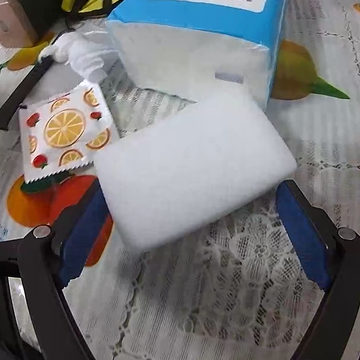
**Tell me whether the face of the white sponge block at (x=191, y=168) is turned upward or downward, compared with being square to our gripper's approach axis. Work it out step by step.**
Normal (right, down, forward): x=-0.12, y=-0.23, z=-0.97
Fingers: x=0.05, y=-0.49, z=0.87
Result: up

